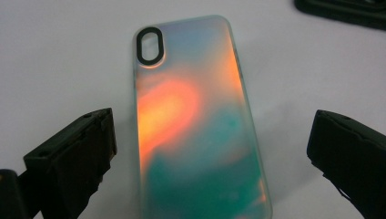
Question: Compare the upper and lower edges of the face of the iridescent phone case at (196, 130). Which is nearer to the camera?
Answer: lower

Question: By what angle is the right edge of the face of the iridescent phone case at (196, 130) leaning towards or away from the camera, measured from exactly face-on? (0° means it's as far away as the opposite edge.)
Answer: 1 degree towards

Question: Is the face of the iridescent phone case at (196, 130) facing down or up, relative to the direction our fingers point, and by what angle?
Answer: 33 degrees up

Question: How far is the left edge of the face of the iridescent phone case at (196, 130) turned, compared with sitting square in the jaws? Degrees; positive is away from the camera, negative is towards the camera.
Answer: 2

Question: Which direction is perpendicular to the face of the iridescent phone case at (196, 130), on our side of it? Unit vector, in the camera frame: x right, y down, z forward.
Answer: [-0.03, -0.27, -0.96]

